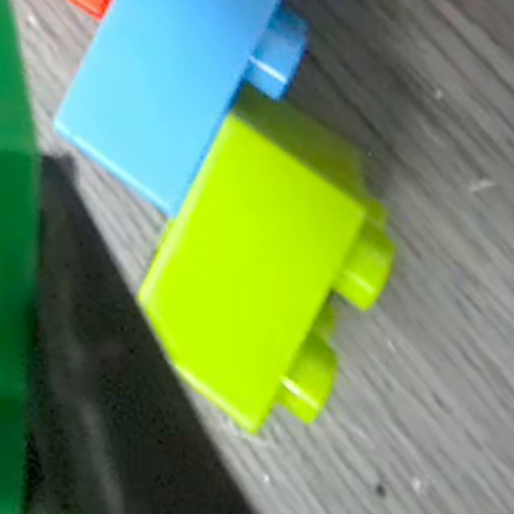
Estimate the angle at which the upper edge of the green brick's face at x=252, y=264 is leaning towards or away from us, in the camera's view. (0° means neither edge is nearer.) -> 20 degrees towards us.
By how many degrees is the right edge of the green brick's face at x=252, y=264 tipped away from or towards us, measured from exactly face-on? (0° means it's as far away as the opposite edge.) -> 2 degrees towards us.
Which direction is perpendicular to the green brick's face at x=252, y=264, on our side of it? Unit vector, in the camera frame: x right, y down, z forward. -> (-0.03, 0.33, -0.94)
